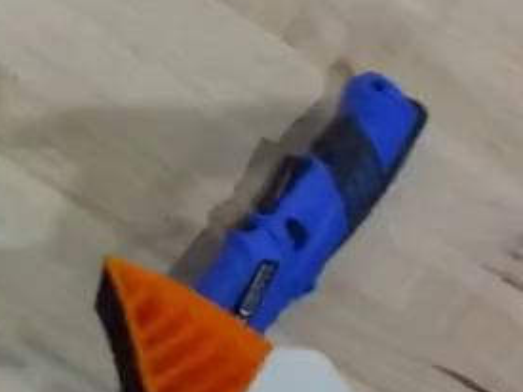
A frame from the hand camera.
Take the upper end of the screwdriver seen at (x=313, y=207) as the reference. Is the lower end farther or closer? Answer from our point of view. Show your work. Ends: lower (x=227, y=311); upper (x=410, y=89)
Axis, upper to lower (right, down, forward): (-0.58, 0.80, -0.16)
Result: Closer.
